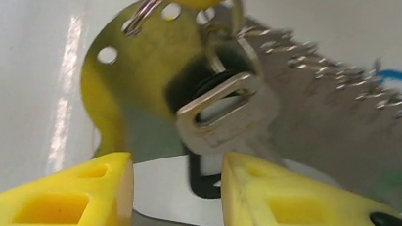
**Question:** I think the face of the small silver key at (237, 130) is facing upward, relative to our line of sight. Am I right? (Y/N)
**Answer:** N

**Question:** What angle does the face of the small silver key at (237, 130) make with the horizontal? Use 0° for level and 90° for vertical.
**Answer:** 53 degrees

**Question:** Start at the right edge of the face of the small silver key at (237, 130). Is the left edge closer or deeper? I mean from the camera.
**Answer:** Closer

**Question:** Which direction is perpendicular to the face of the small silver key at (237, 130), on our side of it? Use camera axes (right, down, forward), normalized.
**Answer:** (0.31, 0.62, -0.72)

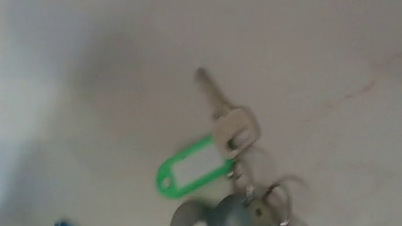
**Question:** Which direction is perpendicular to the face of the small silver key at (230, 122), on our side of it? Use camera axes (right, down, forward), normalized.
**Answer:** (-0.66, -0.02, -0.75)

